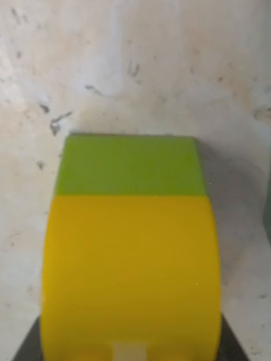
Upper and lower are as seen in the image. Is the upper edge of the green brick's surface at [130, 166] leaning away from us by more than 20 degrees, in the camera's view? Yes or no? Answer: yes
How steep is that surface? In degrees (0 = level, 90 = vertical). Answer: 82 degrees
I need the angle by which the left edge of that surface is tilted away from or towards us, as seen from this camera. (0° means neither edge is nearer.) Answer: 0 degrees
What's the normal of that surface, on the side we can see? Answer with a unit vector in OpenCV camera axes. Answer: (0.01, -0.65, -0.76)
